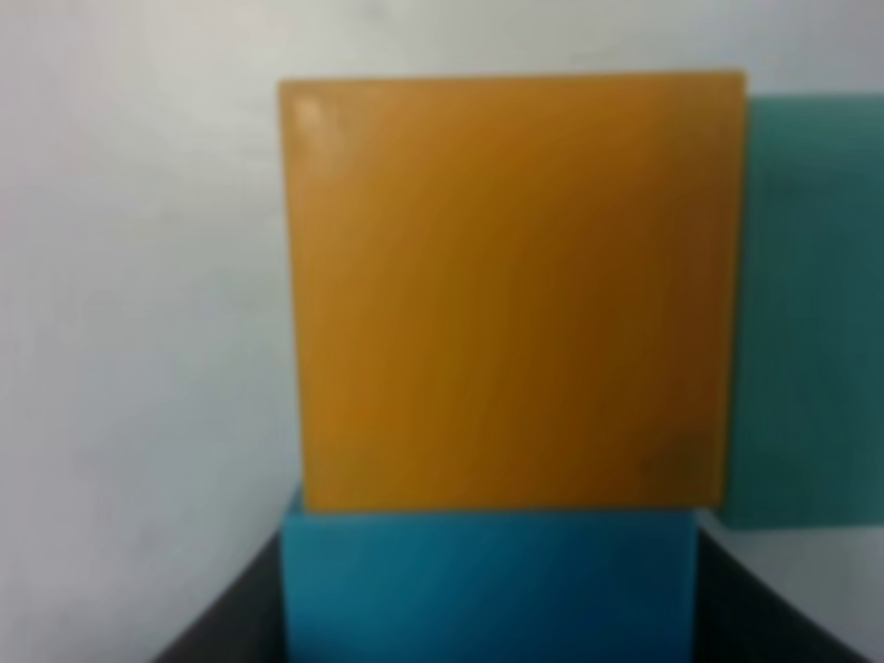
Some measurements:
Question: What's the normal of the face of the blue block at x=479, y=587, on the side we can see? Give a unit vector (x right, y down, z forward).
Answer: x=0.00, y=0.18, z=-0.98

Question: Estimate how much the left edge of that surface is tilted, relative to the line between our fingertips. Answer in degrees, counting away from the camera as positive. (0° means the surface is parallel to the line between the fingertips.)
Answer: 2

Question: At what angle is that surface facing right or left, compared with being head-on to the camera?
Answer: 2 degrees right.

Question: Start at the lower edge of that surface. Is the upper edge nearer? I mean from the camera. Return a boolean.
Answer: True

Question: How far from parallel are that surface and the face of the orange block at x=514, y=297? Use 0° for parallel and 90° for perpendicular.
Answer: 2 degrees.

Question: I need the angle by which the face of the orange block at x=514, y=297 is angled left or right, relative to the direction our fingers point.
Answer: 1 degree left.

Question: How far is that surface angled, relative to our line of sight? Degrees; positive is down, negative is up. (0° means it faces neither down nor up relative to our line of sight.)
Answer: 10

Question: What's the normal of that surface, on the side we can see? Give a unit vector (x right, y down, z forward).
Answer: x=0.01, y=0.21, z=-0.98

